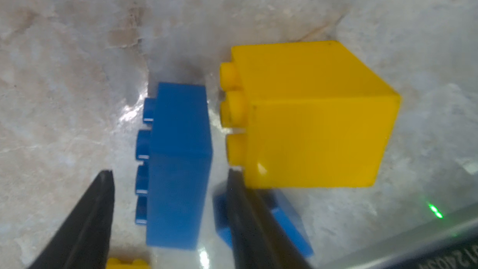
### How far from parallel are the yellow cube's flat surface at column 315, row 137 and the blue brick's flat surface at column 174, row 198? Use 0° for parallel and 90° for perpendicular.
4°

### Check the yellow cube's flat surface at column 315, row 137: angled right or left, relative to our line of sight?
right

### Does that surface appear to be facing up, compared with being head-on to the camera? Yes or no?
no

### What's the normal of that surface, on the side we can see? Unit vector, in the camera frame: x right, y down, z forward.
[0.20, 0.64, -0.75]

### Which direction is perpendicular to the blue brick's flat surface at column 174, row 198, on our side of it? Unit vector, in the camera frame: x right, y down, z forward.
[0.15, 0.69, -0.71]

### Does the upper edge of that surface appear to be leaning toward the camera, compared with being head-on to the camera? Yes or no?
yes

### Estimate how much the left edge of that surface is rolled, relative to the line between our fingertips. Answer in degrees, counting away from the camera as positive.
4

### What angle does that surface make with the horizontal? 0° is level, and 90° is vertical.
1°

